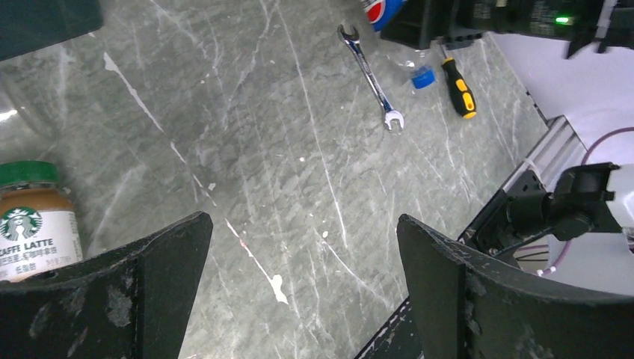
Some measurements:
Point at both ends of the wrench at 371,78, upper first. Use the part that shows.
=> 342,23 and 399,131
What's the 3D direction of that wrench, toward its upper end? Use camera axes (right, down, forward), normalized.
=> [-0.46, -0.89, 0.02]
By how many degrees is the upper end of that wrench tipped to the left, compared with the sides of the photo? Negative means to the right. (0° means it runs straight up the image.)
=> 28
